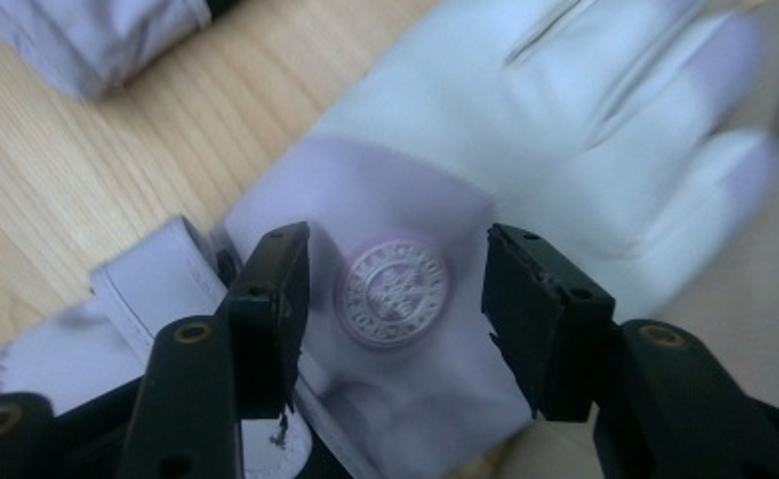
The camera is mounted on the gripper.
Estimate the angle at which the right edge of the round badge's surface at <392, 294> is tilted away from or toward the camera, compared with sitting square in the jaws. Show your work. Normal (right, down, forward): [0.19, 0.23, -0.95]
Line between the fingertips: [1.00, 0.01, 0.09]
Result: Away from the camera by 6°
